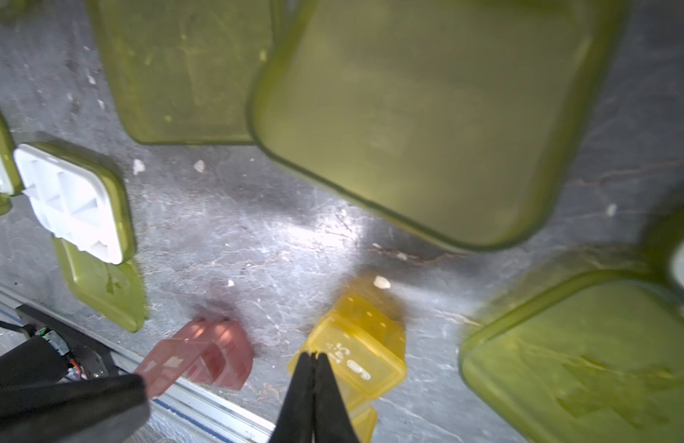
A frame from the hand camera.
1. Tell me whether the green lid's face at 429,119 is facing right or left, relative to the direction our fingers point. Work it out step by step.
Normal (right, down, forward): (-0.30, 0.41, -0.86)
Fingers: (-0.08, -0.44, 0.89)
Result: Left
